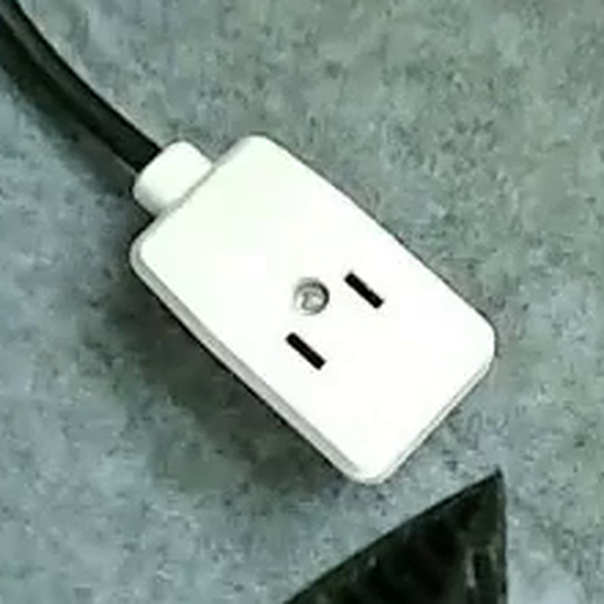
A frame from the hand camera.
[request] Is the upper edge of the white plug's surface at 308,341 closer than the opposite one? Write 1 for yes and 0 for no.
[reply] 0
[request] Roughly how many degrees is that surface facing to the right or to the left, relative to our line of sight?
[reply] 4° to the left
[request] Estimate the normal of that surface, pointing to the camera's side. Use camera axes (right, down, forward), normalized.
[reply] [-0.07, -0.24, -0.97]
